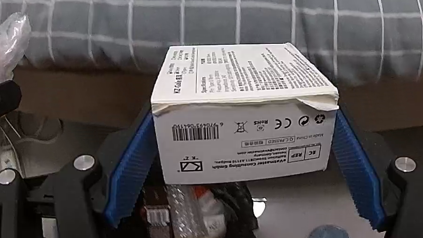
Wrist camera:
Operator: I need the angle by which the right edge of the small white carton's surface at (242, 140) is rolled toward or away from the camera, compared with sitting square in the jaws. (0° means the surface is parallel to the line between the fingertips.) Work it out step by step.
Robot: Normal (right, down, forward): x=0.05, y=0.50, z=-0.86
Line between the fingertips: x=0.99, y=0.02, z=-0.12
Result: Away by 10°.
